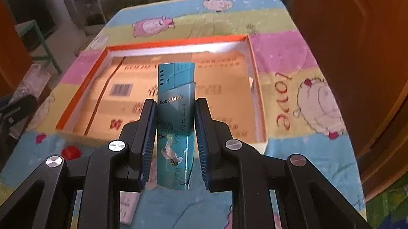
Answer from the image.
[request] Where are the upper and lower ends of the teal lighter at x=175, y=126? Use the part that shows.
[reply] x=175, y=62 and x=175, y=190
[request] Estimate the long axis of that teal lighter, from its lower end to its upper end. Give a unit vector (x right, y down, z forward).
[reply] (-0.04, -0.99, 0.13)
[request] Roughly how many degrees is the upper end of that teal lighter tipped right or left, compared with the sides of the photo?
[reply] 0 degrees
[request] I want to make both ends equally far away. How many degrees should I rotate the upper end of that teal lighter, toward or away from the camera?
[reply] turn it toward the camera by 5 degrees
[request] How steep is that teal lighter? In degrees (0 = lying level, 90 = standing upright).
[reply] 30 degrees
